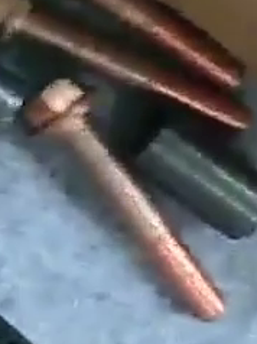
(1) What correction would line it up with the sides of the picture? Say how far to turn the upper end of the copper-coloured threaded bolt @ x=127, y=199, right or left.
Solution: Turn it 37° right.
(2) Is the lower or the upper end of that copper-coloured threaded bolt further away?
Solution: The lower end.
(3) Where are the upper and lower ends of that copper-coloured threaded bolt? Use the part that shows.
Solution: x=44, y=89 and x=217, y=318
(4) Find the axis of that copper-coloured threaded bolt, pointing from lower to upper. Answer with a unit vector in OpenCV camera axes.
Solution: [-0.55, -0.78, -0.29]
